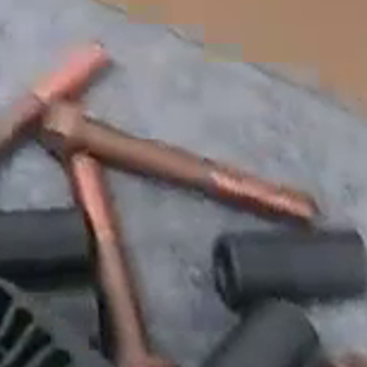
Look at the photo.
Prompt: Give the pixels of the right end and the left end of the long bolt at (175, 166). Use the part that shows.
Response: (318, 215) and (41, 121)

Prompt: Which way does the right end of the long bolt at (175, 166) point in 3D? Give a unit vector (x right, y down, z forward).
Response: (0.94, 0.32, 0.11)

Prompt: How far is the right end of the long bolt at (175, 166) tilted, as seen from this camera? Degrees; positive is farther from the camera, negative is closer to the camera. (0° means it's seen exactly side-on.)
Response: 6

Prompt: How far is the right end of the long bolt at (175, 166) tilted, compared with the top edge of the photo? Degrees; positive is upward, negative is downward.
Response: -19

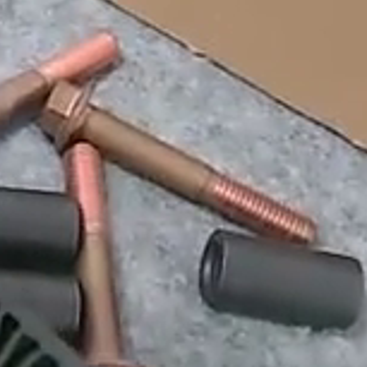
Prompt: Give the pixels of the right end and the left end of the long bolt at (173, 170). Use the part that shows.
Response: (312, 243) and (44, 103)

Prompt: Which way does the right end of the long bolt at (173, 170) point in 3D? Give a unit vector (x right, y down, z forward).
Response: (0.87, 0.46, 0.17)

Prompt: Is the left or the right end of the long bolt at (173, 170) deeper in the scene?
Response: Right.

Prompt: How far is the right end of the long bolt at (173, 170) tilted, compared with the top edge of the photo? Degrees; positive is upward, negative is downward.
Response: -27

